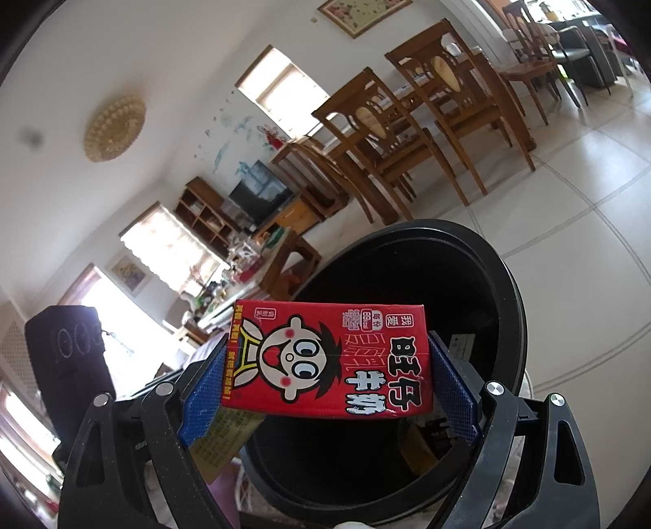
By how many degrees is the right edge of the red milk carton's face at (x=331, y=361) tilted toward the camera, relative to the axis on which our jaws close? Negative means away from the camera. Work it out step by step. Normal (right, down, forward): x=-0.04, y=-0.52, z=-0.86
Line between the fingertips: x=1.00, y=0.00, z=0.00
Result: 2
